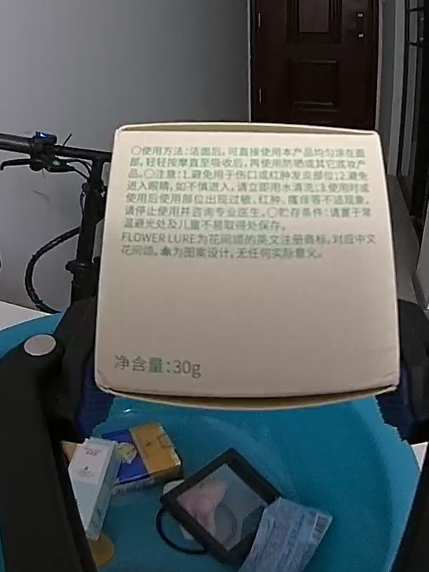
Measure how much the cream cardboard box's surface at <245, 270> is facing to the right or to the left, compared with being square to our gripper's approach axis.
1° left
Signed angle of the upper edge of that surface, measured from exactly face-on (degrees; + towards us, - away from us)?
-11
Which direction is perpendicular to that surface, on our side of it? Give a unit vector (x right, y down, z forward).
[-0.07, -0.16, -0.99]
